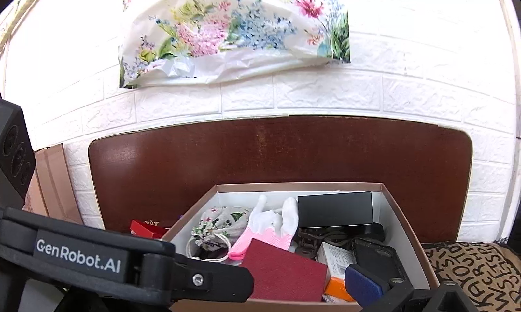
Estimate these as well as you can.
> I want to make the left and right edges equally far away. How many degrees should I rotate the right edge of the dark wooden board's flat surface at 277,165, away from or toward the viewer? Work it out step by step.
Normal (right, down, forward): [-0.20, 0.15, -0.97]
Result: turn it away from the viewer by 8°
